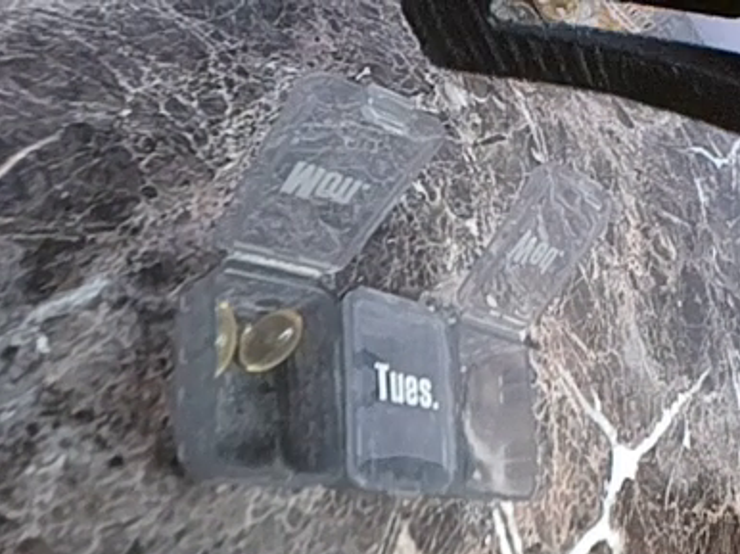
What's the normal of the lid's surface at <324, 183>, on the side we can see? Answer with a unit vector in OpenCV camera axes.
x=0.26, y=0.73, z=-0.63
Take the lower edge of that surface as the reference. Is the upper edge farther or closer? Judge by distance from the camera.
closer
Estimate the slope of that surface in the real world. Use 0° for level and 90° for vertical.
70 degrees
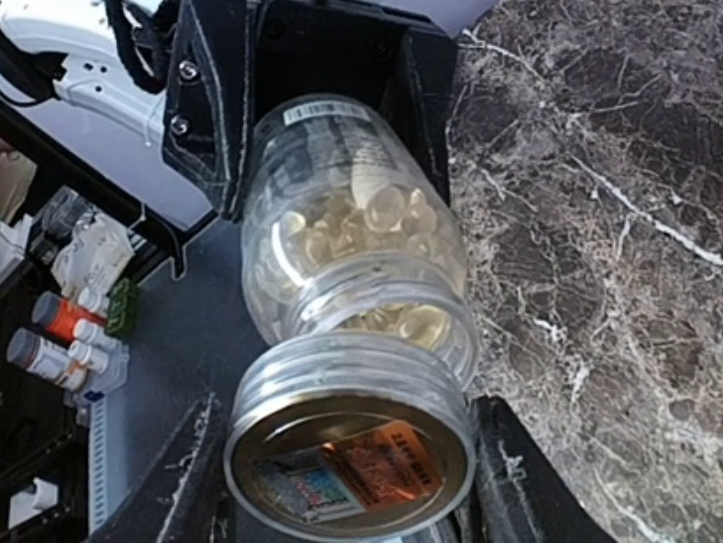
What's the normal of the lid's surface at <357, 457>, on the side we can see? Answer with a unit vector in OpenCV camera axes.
x=0.00, y=0.42, z=-0.91
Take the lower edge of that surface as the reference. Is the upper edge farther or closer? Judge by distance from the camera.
closer
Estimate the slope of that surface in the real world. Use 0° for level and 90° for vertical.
64 degrees
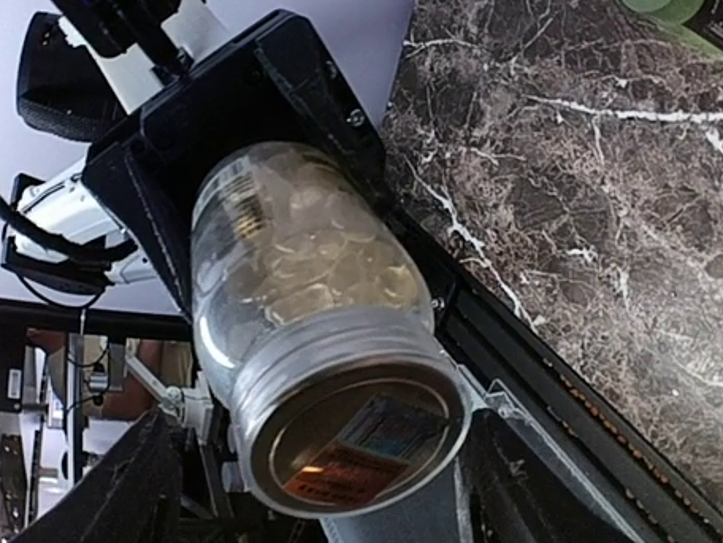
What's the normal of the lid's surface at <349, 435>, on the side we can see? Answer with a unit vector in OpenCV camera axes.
x=0.27, y=0.42, z=-0.86
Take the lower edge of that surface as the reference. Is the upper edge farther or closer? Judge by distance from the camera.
closer
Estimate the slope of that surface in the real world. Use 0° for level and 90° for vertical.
82 degrees
